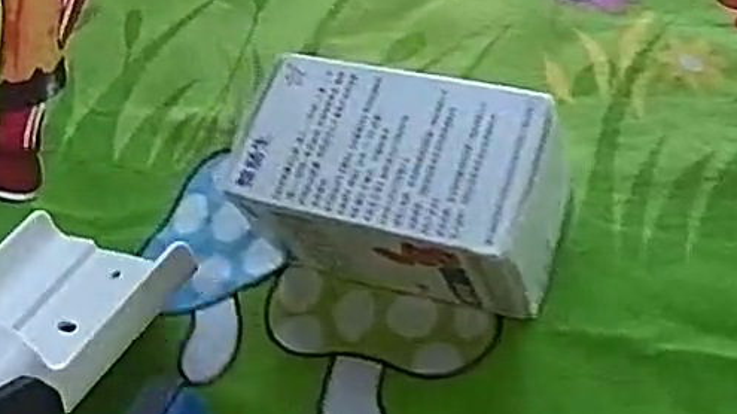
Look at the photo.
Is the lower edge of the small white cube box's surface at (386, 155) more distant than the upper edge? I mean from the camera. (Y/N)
N

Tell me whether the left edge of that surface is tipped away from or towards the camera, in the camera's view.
away

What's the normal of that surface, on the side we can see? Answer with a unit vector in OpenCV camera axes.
(-0.27, -0.42, -0.87)

